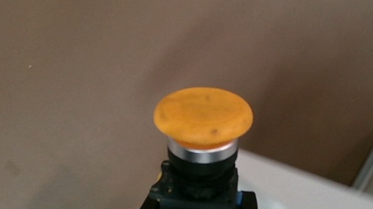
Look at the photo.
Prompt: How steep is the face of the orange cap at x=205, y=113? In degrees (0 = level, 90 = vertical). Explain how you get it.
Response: Normal (right, down, forward): (-0.04, -0.85, -0.53)
Up: (-0.30, 0.34, -0.89)
Result: 79°.

